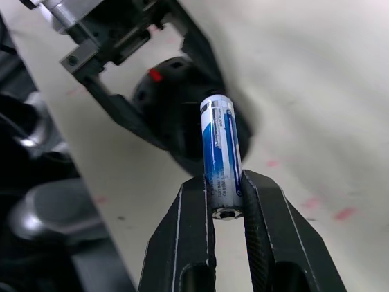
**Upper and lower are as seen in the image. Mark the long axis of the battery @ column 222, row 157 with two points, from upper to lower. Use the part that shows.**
column 216, row 94 and column 228, row 219

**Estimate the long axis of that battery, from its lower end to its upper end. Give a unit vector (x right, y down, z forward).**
(-0.02, -0.76, 0.64)

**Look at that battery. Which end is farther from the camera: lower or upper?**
The upper end

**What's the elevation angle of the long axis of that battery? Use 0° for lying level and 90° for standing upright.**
18°

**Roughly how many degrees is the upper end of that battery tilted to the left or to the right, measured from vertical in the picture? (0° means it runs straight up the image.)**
To the left by 6°

